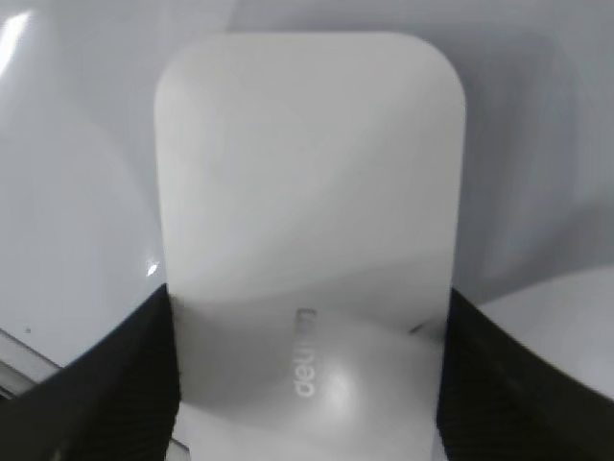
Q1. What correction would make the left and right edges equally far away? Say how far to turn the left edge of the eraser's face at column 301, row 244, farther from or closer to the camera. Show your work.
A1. Normal (right, down, forward): (-0.09, 0.32, -0.94)
Result: Turn it 6° closer to the camera.

